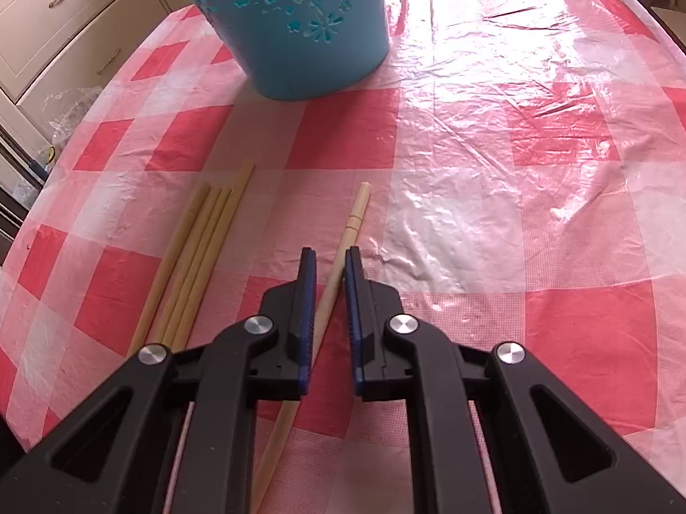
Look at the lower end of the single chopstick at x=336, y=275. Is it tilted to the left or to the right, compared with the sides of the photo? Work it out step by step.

Ends: lower x=305, y=366; upper x=366, y=182
Result: left

